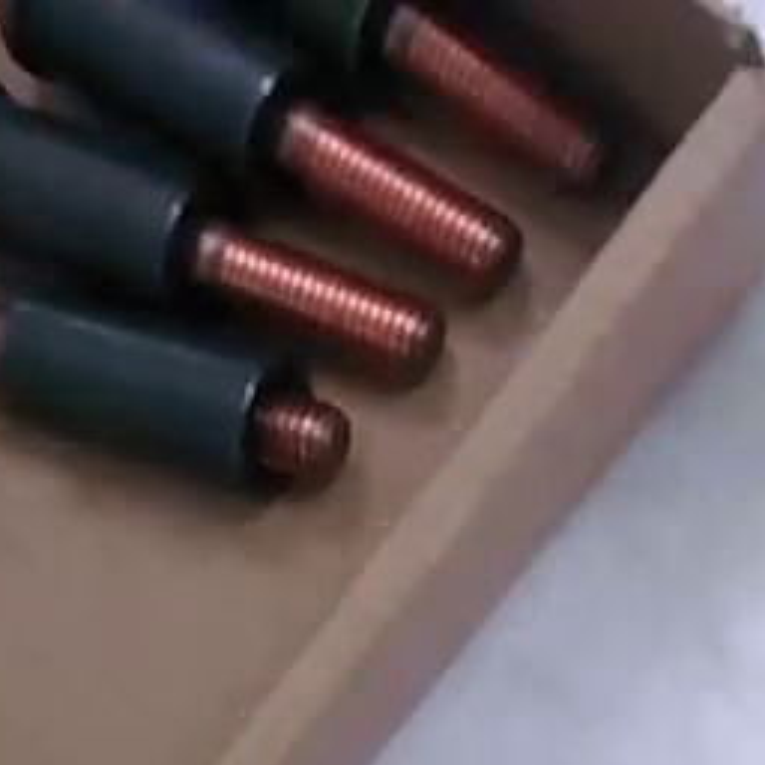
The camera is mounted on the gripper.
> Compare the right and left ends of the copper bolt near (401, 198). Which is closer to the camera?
Right
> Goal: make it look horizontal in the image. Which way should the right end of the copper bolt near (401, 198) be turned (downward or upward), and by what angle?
Turn it up by 29°
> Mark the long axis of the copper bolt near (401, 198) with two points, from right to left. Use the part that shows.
(517, 262) and (279, 131)
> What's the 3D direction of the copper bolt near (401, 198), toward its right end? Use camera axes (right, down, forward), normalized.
(0.87, 0.45, -0.21)
